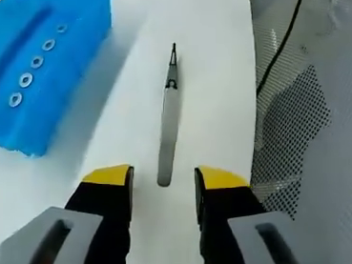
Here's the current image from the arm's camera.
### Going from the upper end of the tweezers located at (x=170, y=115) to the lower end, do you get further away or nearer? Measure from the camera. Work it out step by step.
Ends: lower (x=164, y=186); upper (x=174, y=43)
Axis, upper to lower (right, down, forward): x=-0.05, y=0.96, z=-0.27
Result: Nearer.

